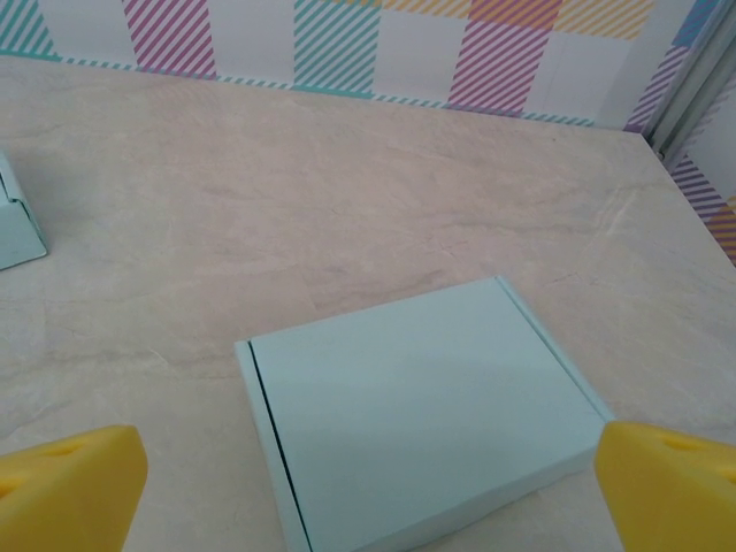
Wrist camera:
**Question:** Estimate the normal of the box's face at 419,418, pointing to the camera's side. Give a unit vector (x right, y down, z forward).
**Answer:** x=0.11, y=-0.67, z=-0.74

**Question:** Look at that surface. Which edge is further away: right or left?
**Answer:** right

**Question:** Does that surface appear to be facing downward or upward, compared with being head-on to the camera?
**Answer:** up

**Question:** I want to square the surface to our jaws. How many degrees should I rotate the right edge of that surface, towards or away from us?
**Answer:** turn it towards us by 7°

